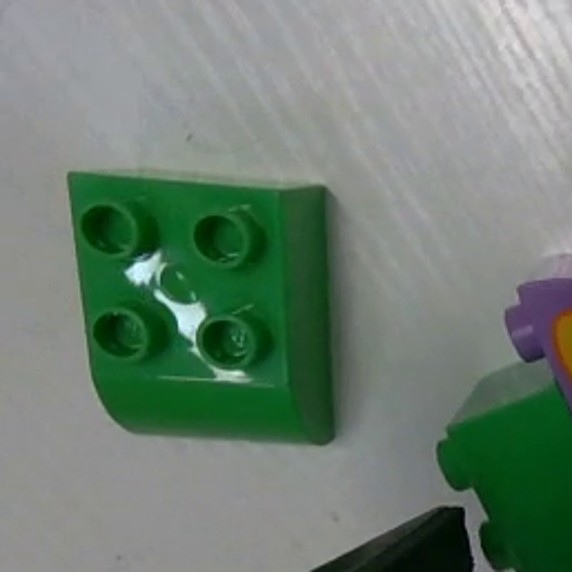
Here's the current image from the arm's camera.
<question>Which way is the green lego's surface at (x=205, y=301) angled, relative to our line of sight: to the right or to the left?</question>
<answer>left</answer>
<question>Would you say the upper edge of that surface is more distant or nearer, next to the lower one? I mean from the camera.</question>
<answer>nearer</answer>
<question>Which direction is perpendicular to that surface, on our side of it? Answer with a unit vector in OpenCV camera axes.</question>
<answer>[-0.34, 0.16, -0.92]</answer>
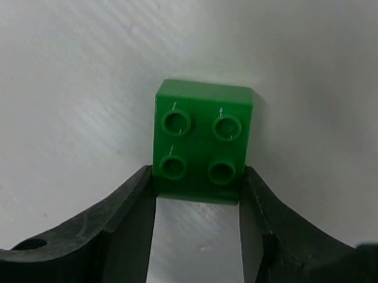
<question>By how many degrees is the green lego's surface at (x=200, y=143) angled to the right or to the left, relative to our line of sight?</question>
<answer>5 degrees left</answer>
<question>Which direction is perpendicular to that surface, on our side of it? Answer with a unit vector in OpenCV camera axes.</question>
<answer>[-0.10, 0.42, -0.90]</answer>
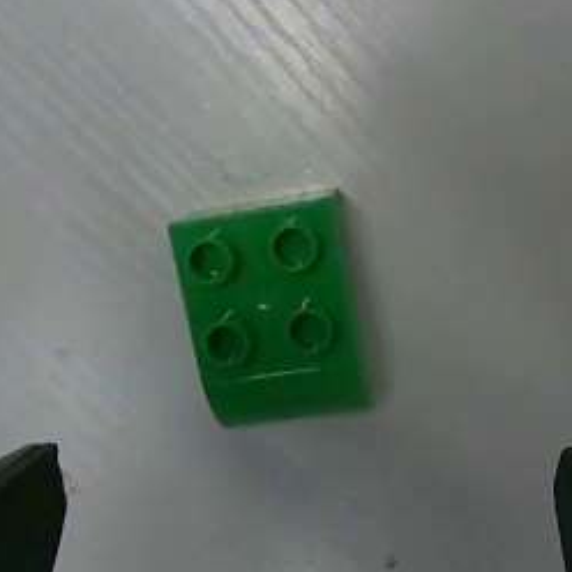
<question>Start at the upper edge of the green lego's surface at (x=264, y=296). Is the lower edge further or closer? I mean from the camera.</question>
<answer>further</answer>
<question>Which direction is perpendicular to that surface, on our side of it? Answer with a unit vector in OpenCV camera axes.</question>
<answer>[-0.15, 0.22, -0.96]</answer>
